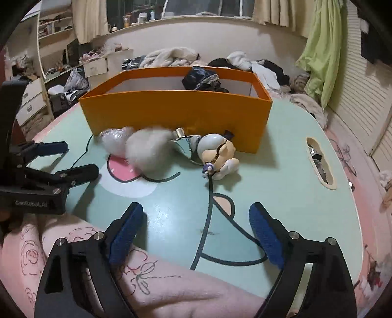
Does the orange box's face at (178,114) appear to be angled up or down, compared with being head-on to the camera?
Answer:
Down
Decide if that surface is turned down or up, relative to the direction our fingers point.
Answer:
Down
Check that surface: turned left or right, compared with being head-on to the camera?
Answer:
Left
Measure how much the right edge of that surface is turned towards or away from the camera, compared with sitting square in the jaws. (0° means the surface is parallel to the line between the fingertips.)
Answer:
Towards by 11 degrees
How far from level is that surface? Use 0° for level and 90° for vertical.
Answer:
89 degrees
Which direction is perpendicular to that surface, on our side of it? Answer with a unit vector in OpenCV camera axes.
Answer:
x=-0.19, y=0.71, z=-0.68
